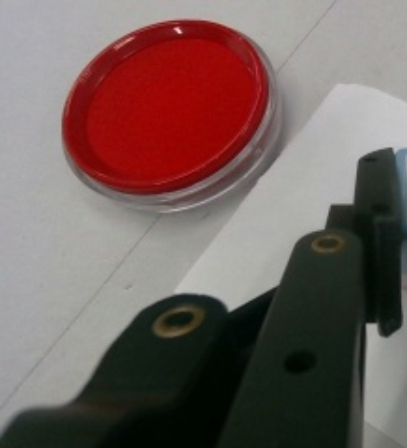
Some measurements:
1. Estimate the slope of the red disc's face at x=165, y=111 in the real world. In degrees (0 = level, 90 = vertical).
2 degrees.
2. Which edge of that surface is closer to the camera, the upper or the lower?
Lower.
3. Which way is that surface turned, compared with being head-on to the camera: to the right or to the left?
Left.
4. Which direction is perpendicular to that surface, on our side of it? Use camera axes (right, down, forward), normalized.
[-0.45, -0.36, -0.82]
